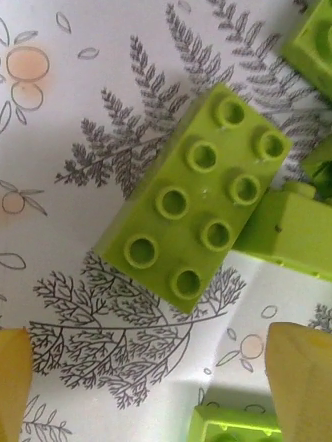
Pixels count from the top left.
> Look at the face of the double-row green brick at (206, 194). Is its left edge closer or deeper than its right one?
closer
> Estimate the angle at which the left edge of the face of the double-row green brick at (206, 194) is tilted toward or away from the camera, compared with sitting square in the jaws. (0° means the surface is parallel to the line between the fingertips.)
toward by 15°
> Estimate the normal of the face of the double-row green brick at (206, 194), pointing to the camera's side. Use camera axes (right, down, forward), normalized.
x=0.31, y=0.03, z=-0.95
